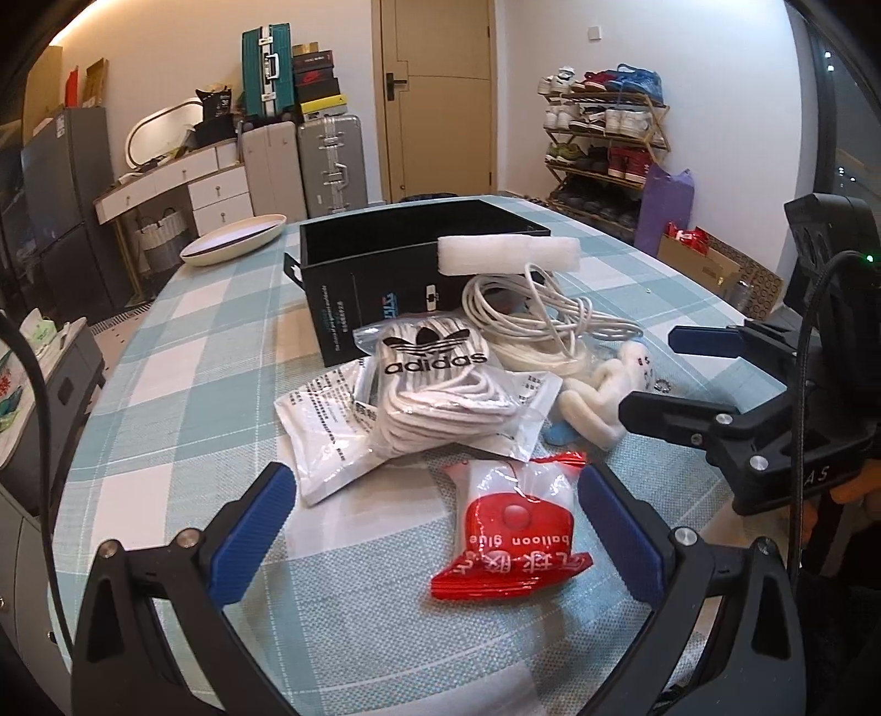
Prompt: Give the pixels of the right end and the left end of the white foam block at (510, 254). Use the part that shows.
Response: (582, 252) and (438, 259)

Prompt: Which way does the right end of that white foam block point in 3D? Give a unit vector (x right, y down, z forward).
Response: [0.95, -0.17, 0.26]

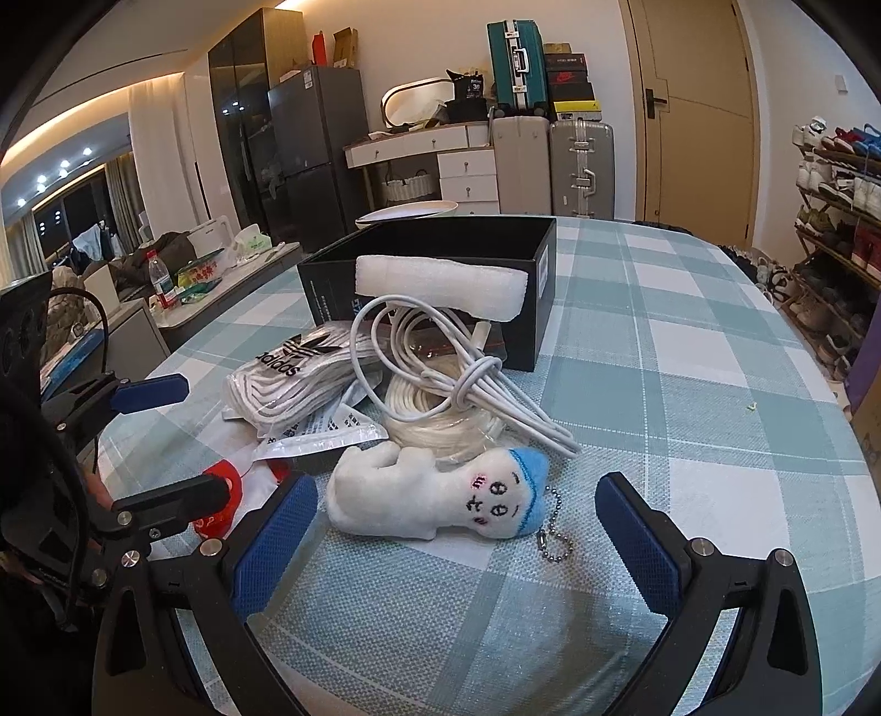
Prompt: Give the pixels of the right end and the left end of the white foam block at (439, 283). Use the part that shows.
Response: (523, 301) and (355, 268)

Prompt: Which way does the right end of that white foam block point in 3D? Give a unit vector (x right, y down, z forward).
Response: [0.89, 0.26, -0.37]

